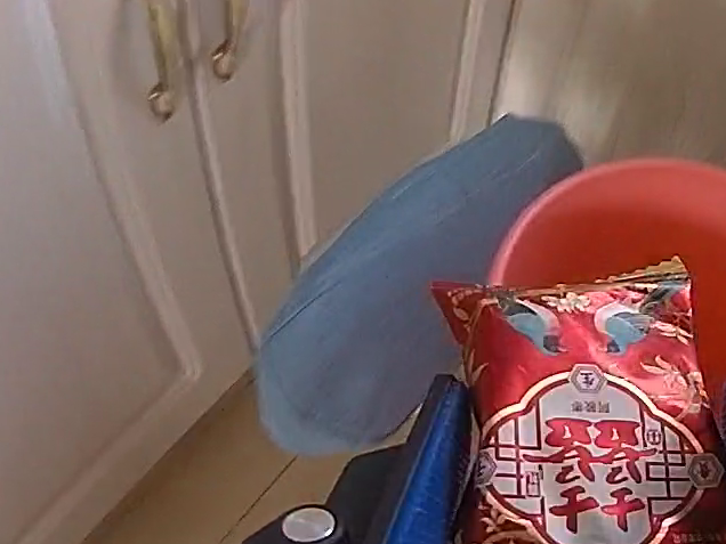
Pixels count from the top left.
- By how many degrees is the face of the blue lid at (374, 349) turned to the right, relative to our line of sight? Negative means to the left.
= 32
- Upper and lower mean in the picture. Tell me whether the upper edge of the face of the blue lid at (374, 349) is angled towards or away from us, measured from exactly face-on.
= Towards.
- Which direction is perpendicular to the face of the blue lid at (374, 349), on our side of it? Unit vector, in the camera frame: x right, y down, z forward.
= (0.48, 0.29, -0.83)
